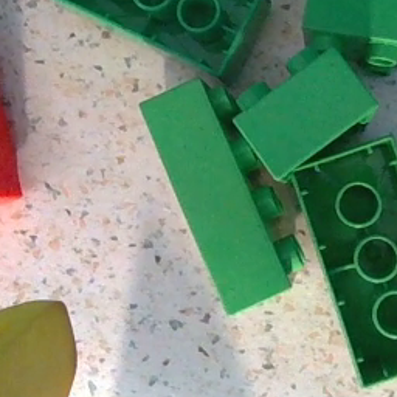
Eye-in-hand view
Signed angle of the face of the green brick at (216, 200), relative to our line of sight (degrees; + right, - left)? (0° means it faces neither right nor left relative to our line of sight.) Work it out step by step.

Normal (right, down, forward): [-0.22, 0.00, -0.98]
Result: -11

